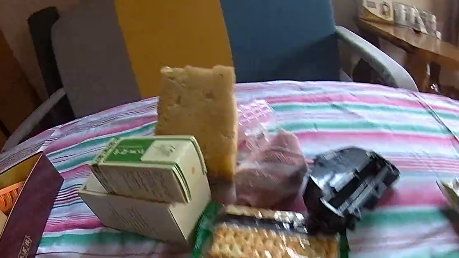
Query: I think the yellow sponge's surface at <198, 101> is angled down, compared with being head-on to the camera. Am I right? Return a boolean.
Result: False
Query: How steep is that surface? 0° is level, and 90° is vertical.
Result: 36 degrees.
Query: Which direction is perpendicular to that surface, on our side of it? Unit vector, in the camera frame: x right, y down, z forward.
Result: [0.04, -0.42, -0.91]
